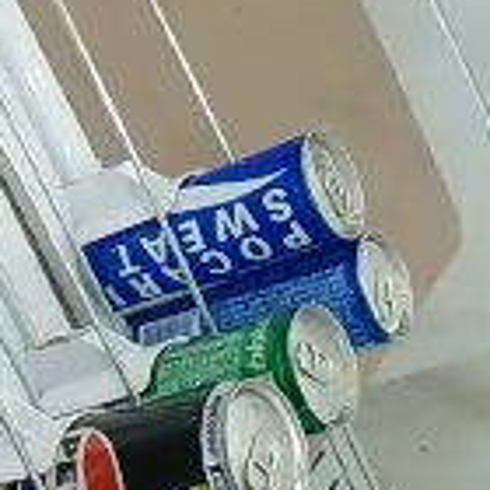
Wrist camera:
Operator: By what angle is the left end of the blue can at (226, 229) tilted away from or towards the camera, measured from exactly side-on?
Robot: Away from the camera by 29 degrees.
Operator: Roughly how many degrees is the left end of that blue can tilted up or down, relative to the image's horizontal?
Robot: Down by 22 degrees.
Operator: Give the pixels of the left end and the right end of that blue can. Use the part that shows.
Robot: (96, 282) and (357, 175)
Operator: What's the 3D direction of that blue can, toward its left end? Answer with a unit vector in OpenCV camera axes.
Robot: [-0.82, 0.33, 0.48]
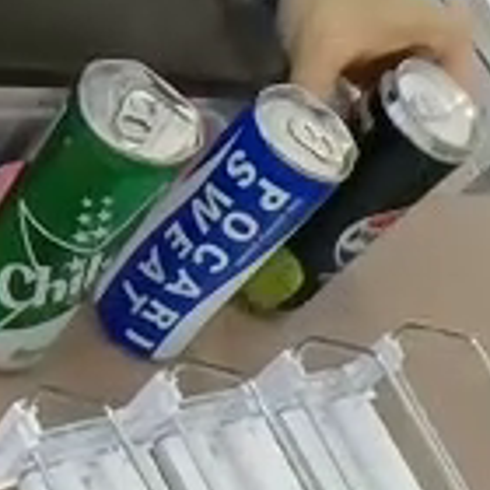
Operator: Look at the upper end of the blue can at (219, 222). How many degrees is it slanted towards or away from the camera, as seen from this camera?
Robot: Towards the camera by 34 degrees.
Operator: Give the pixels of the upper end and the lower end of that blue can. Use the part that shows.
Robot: (327, 106) and (116, 343)
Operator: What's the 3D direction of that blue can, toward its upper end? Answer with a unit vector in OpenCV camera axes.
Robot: [0.57, -0.61, -0.55]
